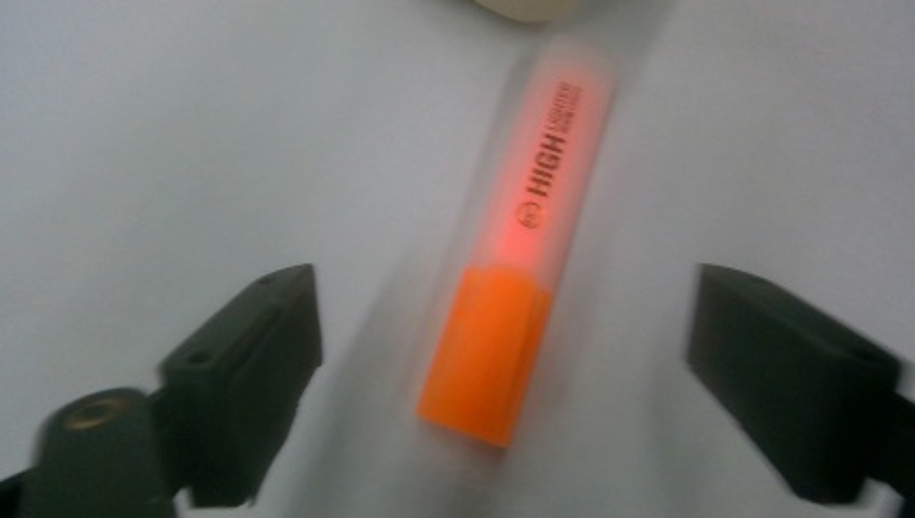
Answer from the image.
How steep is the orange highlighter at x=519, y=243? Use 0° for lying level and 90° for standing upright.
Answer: 1°.
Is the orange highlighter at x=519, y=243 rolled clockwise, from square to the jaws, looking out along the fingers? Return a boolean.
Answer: True
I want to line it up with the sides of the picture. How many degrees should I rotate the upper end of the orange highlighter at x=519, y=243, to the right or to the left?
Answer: Turn it left by 17°.
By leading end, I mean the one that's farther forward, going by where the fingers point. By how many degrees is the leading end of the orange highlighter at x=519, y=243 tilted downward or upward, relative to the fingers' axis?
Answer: Up by 55°.
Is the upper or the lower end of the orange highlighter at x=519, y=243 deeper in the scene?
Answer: Upper.
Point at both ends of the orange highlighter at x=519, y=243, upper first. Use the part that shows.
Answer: x=580, y=42 and x=462, y=432
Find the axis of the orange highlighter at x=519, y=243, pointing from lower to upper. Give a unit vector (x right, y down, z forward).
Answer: (0.31, -0.91, 0.28)
